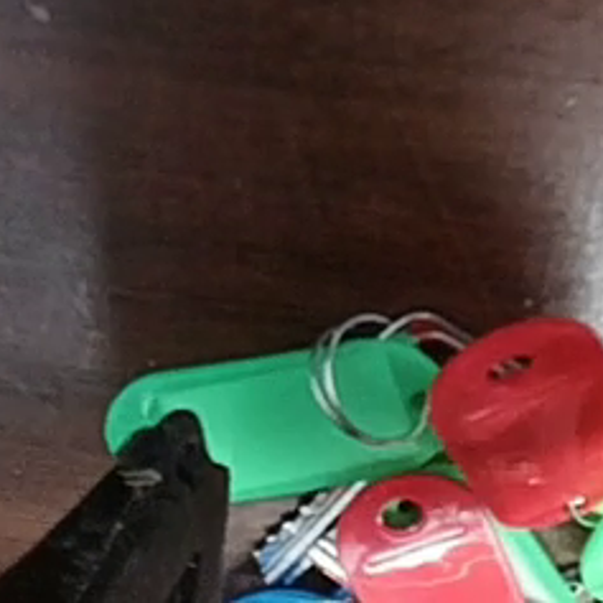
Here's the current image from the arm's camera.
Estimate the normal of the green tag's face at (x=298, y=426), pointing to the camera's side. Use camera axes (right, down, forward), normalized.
x=-0.10, y=0.35, z=-0.93
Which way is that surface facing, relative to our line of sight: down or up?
down
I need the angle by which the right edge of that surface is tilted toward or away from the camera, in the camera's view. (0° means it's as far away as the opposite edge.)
toward by 7°
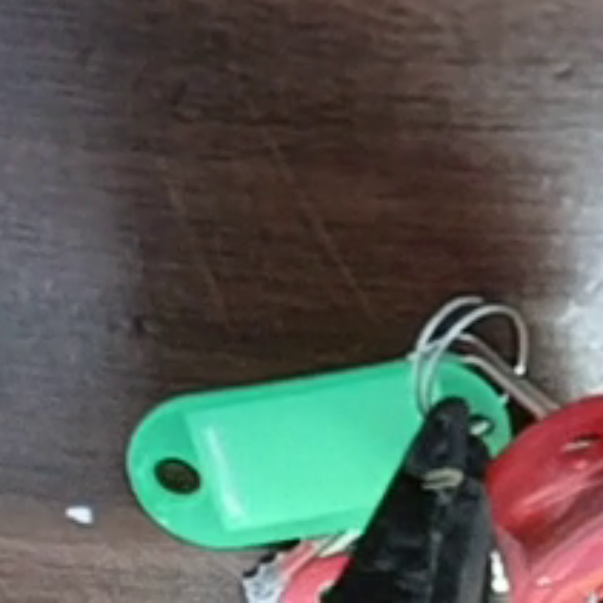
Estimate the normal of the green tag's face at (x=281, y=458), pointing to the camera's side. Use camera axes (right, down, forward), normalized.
x=-0.02, y=0.39, z=-0.92
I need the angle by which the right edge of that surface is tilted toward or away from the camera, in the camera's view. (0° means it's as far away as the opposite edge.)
toward by 2°
